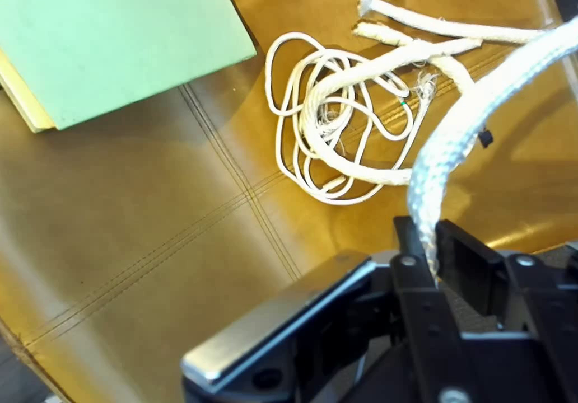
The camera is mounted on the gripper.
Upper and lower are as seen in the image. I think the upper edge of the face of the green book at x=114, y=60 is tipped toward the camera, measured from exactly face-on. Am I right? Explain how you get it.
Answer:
Normal (right, down, forward): x=0.63, y=-0.13, z=-0.77
Result: No.
